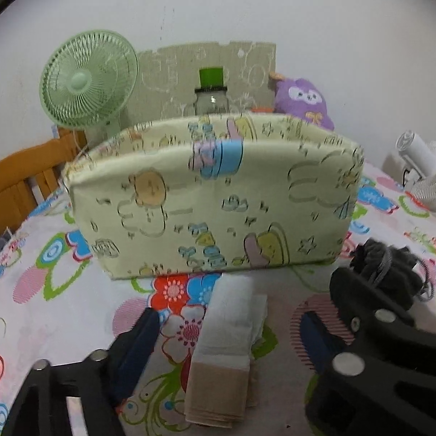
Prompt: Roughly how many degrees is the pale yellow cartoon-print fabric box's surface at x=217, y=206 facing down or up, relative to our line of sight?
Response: 30° down

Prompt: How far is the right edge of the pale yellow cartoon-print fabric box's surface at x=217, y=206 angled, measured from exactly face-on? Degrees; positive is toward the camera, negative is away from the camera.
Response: -4

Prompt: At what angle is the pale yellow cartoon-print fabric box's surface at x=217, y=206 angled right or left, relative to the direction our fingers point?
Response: 6° right

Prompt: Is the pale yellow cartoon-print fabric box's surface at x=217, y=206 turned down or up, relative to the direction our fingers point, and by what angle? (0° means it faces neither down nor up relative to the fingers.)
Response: 27° down

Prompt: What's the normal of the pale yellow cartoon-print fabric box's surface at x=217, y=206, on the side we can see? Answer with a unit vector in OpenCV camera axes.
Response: [0.06, 0.55, -0.83]

